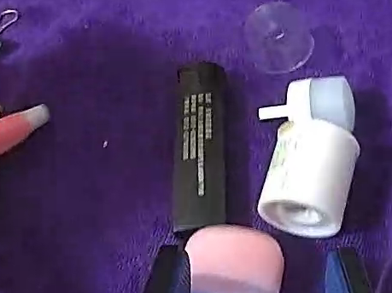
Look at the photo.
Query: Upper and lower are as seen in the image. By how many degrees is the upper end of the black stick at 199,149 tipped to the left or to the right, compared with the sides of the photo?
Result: Right by 2 deg
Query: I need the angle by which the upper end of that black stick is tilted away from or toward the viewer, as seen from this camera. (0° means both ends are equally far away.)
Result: Away by 35 deg
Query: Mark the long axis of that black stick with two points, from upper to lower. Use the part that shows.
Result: 202,62 and 197,236
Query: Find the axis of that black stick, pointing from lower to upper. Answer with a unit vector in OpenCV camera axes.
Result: (0.03, -0.83, 0.56)
